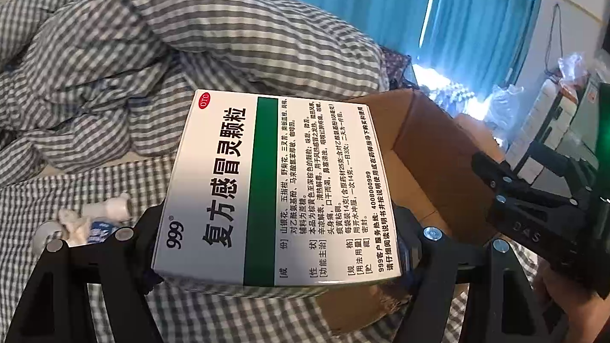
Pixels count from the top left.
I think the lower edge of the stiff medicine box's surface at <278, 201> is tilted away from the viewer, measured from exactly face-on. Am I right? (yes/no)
No
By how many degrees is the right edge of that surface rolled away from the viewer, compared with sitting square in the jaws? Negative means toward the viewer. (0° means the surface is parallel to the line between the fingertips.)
6
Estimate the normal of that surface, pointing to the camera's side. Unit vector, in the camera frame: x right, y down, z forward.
x=0.20, y=-0.49, z=-0.85
